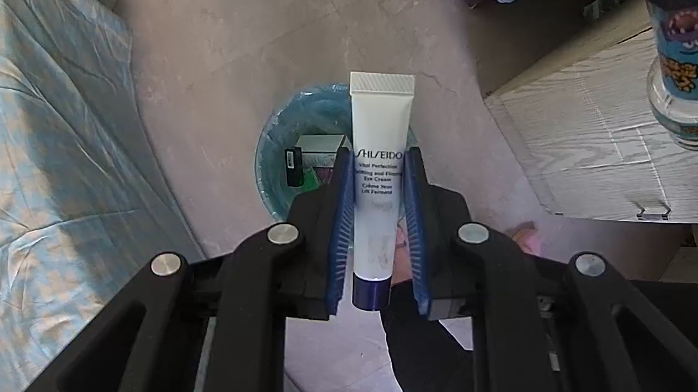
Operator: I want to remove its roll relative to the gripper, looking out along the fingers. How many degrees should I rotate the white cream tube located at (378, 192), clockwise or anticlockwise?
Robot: Turn it 4 deg anticlockwise
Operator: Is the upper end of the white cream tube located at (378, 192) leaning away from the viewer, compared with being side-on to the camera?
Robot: No
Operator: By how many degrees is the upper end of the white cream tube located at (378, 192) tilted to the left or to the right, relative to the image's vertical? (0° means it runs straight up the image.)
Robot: 4 deg right
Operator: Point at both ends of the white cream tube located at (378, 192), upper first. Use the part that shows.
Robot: (387, 73) and (369, 310)
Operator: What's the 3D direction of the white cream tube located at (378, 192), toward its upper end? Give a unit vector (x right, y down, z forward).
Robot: x=0.05, y=-0.94, z=-0.33
